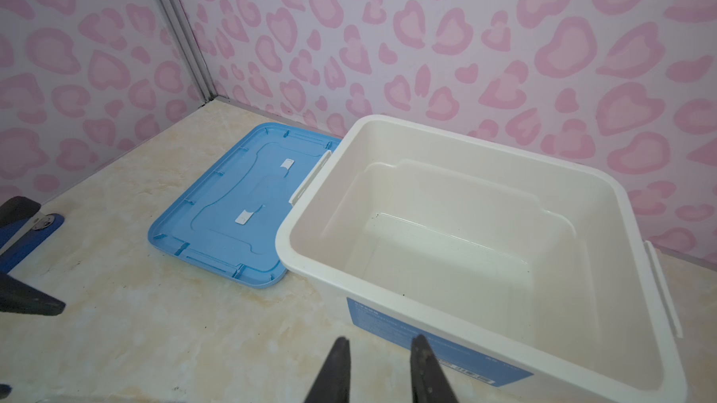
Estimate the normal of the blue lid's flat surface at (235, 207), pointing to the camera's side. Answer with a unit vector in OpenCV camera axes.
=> (-0.02, -0.65, -0.76)
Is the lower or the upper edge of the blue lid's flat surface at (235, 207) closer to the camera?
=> lower
